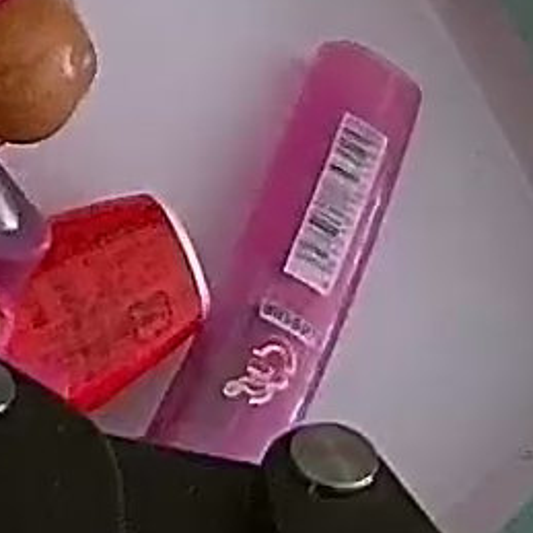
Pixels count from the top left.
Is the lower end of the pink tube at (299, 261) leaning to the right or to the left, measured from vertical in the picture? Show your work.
Ends: lower (206, 463); upper (374, 52)
Result: to the left
